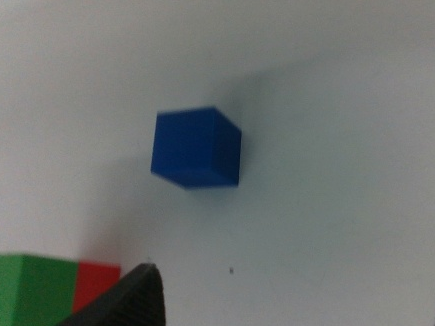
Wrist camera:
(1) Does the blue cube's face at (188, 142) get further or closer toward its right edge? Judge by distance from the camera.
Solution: Closer.
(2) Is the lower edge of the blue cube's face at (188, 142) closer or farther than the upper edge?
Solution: Closer.
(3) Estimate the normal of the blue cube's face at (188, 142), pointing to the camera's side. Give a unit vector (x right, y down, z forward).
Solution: x=-0.43, y=-0.32, z=-0.85
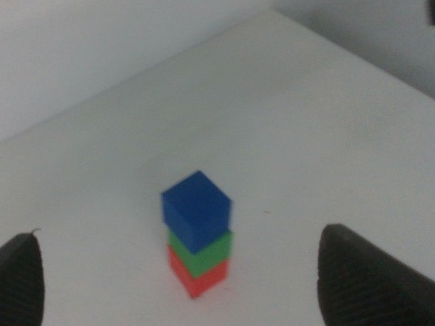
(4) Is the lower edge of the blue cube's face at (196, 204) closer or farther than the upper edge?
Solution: Closer.
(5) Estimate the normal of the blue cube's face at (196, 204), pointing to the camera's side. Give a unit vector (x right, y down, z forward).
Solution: x=0.02, y=-0.56, z=-0.83
